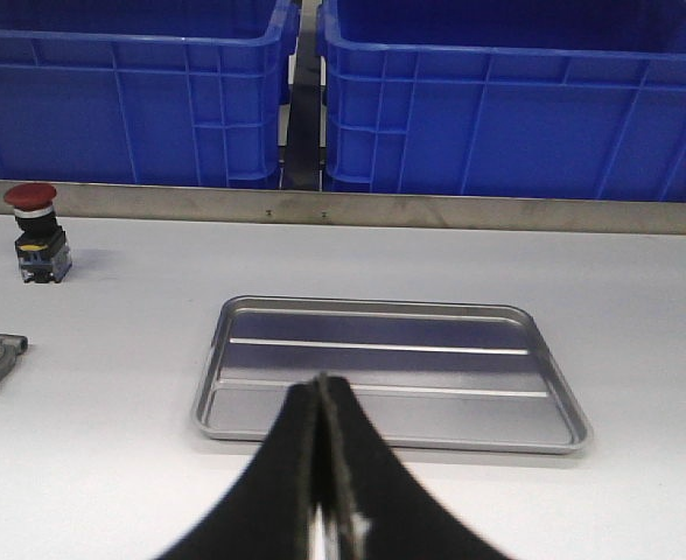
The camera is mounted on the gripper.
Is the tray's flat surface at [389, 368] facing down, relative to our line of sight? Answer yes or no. No
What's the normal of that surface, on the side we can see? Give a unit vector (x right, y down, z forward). [0.05, -0.86, -0.51]
